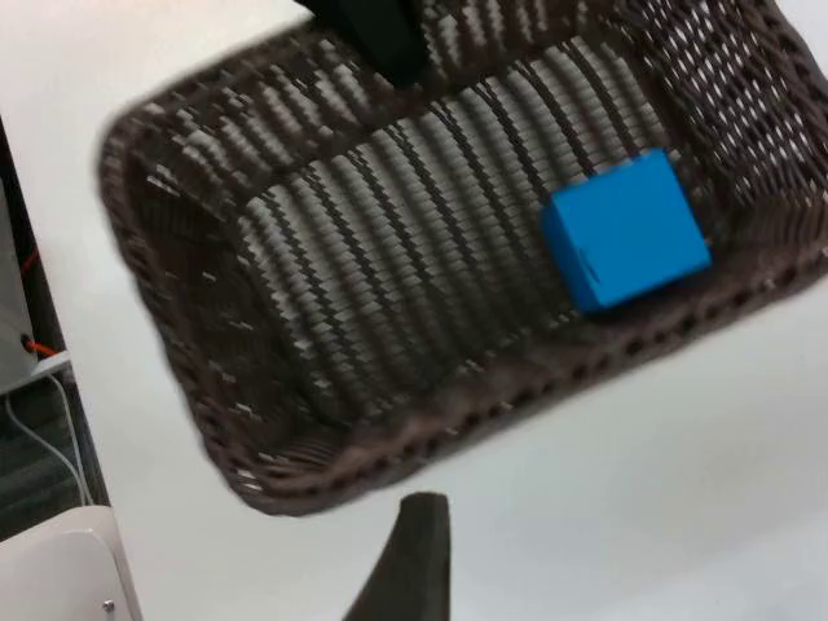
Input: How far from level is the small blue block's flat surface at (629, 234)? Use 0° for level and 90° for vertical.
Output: 19 degrees
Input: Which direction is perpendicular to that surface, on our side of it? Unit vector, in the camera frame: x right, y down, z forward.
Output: [-0.11, -0.07, -0.99]
